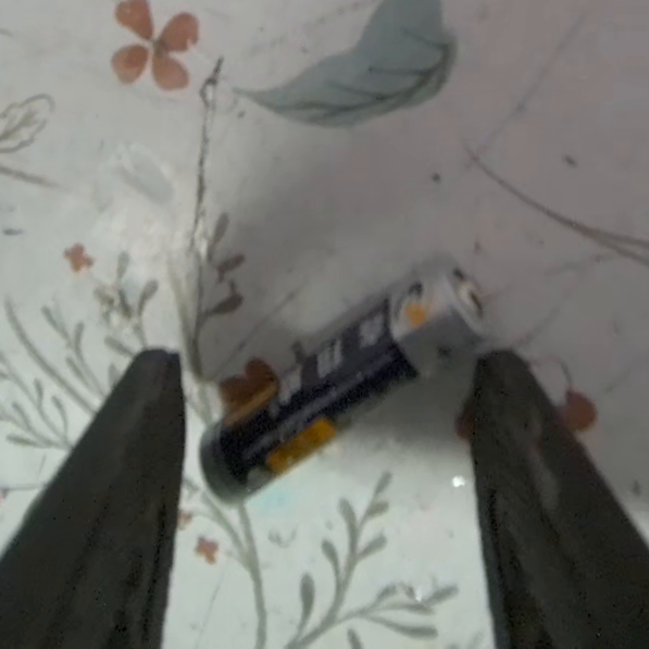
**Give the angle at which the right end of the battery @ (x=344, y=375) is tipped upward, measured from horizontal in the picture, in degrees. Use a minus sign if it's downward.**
36

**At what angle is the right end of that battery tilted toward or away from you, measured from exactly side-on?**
25 deg toward me

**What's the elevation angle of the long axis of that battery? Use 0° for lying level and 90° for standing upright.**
3 deg

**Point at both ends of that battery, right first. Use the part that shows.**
(x=471, y=282) and (x=205, y=478)

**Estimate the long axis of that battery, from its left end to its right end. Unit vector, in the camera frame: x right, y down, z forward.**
x=0.77, y=-0.50, z=-0.40

